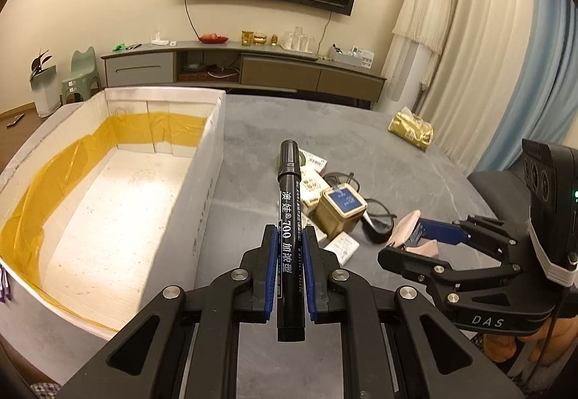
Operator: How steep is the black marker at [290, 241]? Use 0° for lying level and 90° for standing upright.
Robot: 12°
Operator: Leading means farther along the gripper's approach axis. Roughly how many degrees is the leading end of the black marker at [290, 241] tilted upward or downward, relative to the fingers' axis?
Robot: 36° upward
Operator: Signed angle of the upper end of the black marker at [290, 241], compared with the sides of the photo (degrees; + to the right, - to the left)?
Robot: -1
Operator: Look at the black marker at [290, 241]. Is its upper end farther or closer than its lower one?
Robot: Farther
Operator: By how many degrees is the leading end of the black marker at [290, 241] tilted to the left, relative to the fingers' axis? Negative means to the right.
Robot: 0
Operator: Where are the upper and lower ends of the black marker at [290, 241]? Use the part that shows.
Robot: [289, 139] and [291, 342]
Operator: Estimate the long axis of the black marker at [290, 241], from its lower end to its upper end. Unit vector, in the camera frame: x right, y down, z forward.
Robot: x=-0.01, y=-0.85, z=0.53
